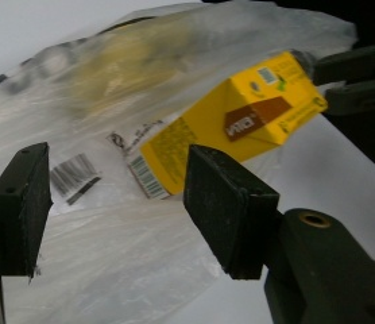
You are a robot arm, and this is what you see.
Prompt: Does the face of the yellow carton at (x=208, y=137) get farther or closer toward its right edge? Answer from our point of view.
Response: closer

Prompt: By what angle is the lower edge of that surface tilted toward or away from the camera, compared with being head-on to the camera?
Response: away by 26°

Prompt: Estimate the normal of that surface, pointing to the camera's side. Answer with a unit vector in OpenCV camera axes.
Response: [-0.52, 0.44, -0.73]

